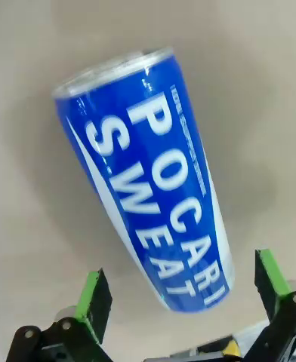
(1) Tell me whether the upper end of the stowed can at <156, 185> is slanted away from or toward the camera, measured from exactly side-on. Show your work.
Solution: Ends: upper <105, 62>; lower <209, 306>
Axis, lower to upper (right, down, forward): x=-0.36, y=-0.82, z=-0.45
Result: Toward.
